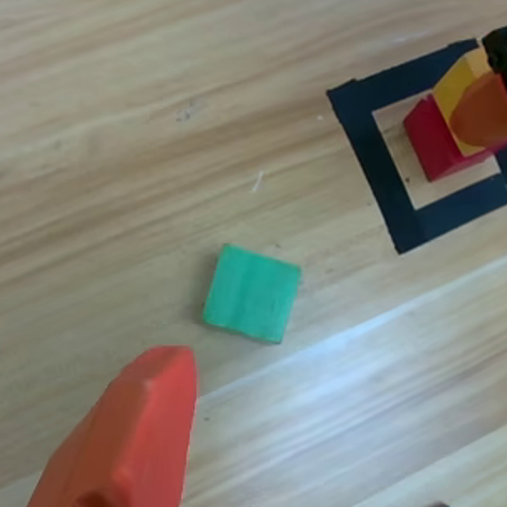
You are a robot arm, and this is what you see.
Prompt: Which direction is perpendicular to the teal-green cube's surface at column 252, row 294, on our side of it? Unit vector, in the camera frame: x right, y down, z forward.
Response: (0.08, -0.16, -0.98)

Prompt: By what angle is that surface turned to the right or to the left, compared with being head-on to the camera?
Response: 5 degrees right

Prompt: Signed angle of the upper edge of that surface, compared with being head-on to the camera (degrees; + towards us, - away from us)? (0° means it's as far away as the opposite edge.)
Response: -6

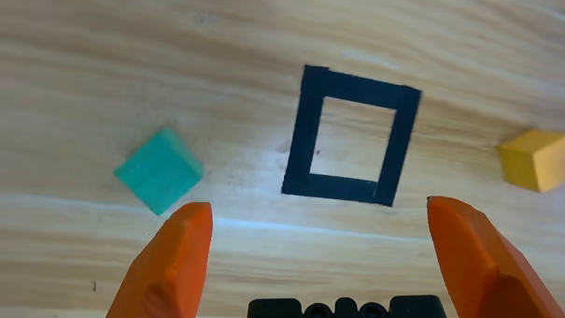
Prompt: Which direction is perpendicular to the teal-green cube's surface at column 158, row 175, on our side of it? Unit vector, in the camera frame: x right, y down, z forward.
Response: (0.16, 0.17, -0.97)

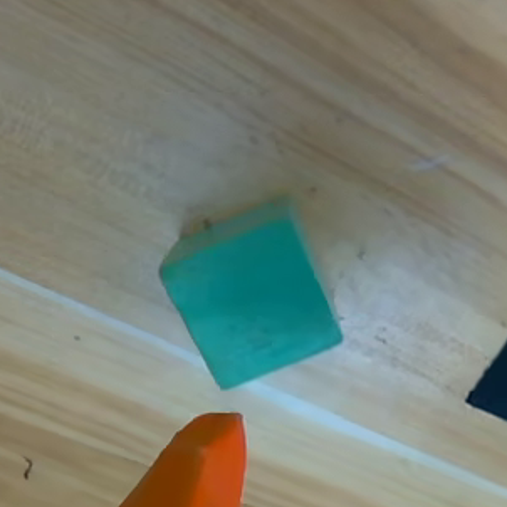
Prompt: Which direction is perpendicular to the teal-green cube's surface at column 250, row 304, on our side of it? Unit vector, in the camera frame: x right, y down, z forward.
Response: (-0.05, 0.22, -0.97)

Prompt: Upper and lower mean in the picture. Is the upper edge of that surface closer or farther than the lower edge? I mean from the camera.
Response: closer

